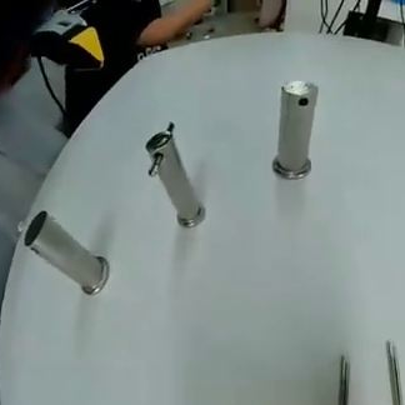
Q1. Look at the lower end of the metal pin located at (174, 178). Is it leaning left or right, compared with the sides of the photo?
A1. right

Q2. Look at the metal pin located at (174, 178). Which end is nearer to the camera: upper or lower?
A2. upper

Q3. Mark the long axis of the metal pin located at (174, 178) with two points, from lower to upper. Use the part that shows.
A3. (197, 224) and (153, 131)

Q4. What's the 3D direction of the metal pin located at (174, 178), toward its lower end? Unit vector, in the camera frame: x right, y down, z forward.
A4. x=0.28, y=0.59, z=0.76

